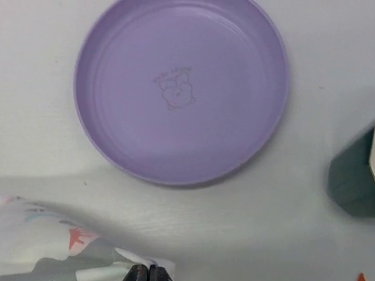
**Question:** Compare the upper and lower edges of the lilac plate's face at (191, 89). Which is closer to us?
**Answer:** Lower

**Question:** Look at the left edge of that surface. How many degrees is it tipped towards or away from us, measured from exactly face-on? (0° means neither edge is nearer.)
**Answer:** 0 degrees

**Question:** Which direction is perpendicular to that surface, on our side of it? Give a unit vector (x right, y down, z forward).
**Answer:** x=-0.01, y=-0.28, z=-0.96

